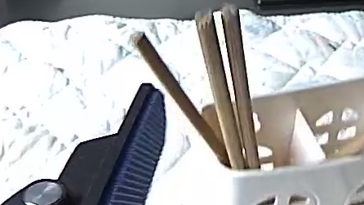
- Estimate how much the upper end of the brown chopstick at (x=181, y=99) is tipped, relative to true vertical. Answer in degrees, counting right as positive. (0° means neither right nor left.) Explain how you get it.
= Ends: upper (x=134, y=34); lower (x=230, y=163)
Axis, lower to upper (right, down, forward): x=-0.44, y=-0.61, z=-0.66
Up: x=-0.03, y=-0.77, z=-0.64
Result: -25
